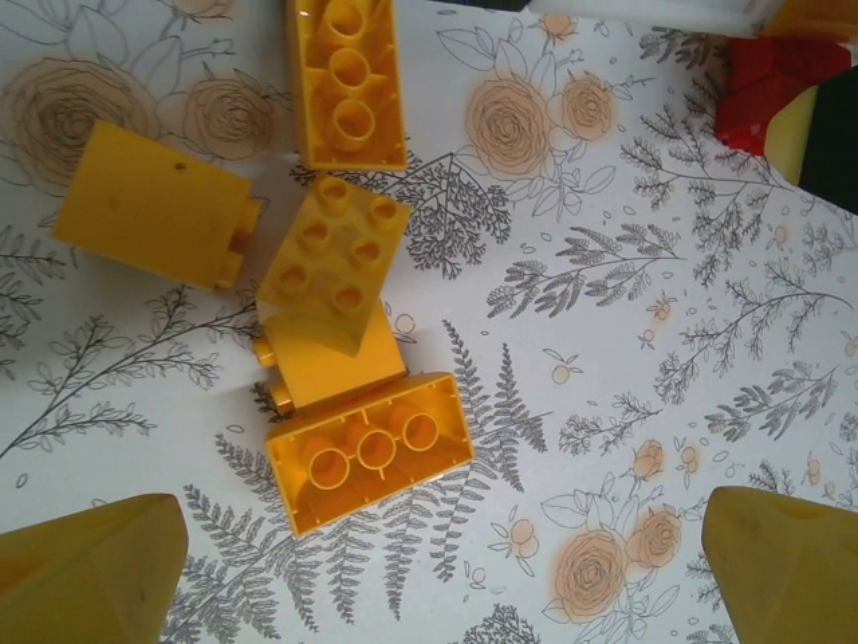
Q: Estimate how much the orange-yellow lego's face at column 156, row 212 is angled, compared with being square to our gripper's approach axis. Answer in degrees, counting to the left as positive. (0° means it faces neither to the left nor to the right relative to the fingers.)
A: -26
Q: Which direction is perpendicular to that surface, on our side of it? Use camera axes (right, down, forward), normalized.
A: x=0.39, y=0.02, z=-0.92
